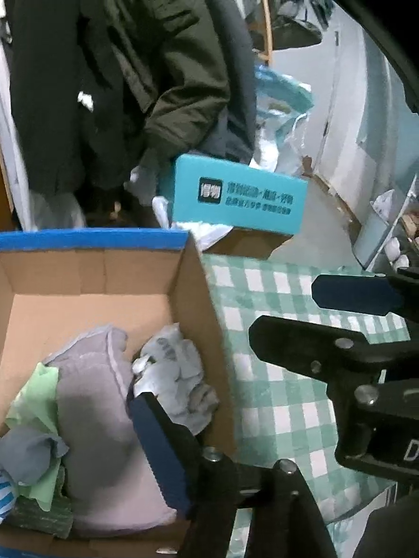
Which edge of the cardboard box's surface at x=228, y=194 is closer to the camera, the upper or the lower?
upper
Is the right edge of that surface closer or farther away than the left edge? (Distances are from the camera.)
farther away
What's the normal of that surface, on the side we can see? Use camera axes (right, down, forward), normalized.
(0.35, 0.52, -0.78)
